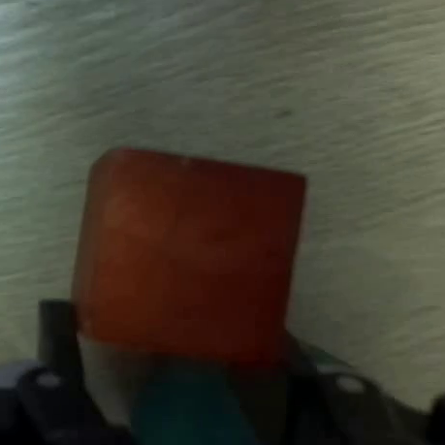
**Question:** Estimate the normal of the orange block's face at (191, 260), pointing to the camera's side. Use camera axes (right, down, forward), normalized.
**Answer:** x=0.24, y=-0.06, z=-0.97

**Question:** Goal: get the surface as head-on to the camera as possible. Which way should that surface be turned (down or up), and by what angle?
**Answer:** Turn it down by 1°

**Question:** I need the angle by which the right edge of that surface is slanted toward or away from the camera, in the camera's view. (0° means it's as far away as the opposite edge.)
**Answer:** Away by 12°

